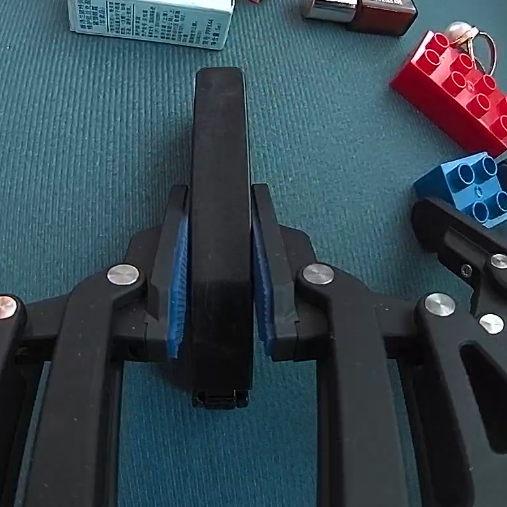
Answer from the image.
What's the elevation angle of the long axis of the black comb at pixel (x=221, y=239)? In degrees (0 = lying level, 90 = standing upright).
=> 9°
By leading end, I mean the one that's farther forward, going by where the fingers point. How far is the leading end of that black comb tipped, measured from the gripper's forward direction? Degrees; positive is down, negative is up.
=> -51
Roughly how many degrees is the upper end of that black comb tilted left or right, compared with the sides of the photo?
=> right by 1°
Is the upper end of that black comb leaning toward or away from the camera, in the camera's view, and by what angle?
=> away from the camera by 4°
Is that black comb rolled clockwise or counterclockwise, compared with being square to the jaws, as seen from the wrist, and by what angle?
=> clockwise by 1°
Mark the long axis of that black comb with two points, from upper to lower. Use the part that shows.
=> (x=223, y=67) and (x=218, y=409)
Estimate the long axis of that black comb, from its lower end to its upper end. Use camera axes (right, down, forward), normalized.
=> [-0.01, -1.00, 0.02]
